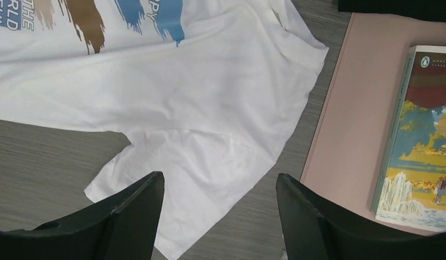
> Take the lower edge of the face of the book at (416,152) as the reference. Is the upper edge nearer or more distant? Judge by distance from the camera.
nearer
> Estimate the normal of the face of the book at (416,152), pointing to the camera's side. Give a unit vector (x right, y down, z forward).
[-0.25, 0.15, -0.96]
